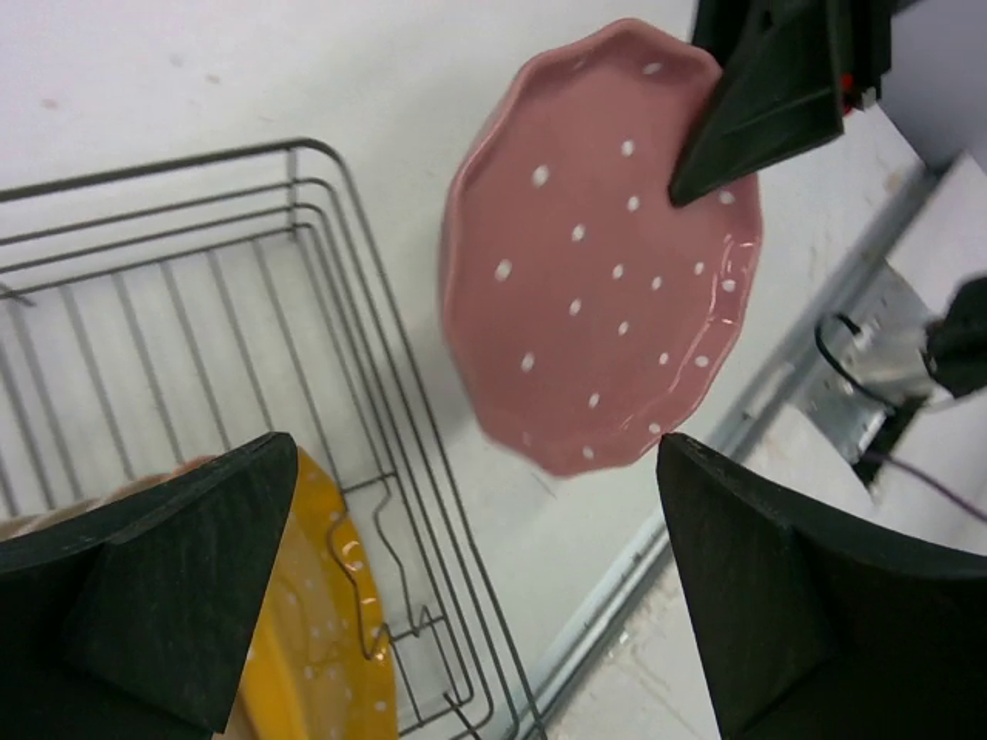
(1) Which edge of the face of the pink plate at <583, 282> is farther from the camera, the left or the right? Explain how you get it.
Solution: Normal (right, down, forward): [0.55, 0.21, -0.81]
Result: right
